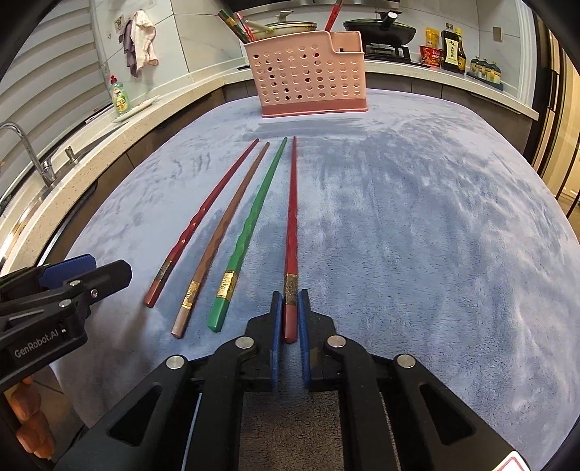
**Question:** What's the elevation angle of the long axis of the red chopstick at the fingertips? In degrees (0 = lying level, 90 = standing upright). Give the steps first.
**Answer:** Ends: lower column 289, row 343; upper column 294, row 136
Axis, upper to lower (right, down, forward): [-0.02, 0.73, -0.68]
Up: [-0.17, -0.66, -0.73]
Result: 1 degree

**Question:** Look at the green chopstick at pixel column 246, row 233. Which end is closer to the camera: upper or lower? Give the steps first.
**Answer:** Ends: lower column 213, row 331; upper column 286, row 137
Axis, upper to lower (right, down, forward): [-0.15, 0.73, -0.67]
Result: the lower end

